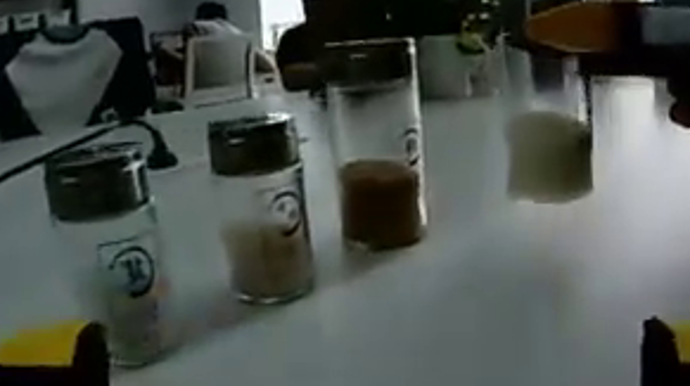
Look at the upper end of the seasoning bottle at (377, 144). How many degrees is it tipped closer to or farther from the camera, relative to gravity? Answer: 0°
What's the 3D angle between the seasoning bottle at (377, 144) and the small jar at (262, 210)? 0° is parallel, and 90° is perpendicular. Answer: 4°
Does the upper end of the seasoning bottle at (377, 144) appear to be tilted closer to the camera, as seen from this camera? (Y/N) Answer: Y
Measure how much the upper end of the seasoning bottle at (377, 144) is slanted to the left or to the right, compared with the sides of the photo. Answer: to the left by 5°
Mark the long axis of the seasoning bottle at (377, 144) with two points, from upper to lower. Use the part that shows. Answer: (367, 39) and (387, 248)
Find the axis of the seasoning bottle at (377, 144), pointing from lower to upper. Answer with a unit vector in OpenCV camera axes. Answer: x=-0.11, y=-0.95, z=-0.28
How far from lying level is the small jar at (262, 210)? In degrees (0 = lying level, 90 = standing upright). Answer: 86°
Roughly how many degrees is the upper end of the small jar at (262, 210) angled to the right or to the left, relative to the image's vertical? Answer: to the left by 5°
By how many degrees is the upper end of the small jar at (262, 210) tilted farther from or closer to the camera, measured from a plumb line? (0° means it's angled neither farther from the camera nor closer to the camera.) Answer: farther from the camera by 2°
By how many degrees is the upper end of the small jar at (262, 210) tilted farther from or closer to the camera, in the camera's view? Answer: closer to the camera by 16°
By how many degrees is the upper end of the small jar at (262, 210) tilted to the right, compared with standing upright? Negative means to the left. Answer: 3
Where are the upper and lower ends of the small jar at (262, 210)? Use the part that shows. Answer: (256, 116) and (272, 304)
